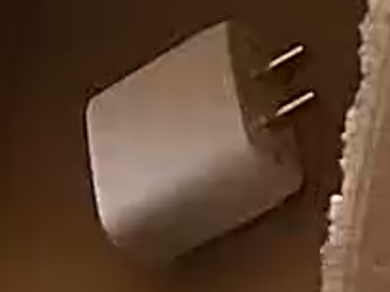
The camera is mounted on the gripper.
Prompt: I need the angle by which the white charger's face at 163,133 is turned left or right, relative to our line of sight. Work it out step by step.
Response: Normal (right, down, forward): x=-0.61, y=-0.28, z=-0.74
Result: 41° left

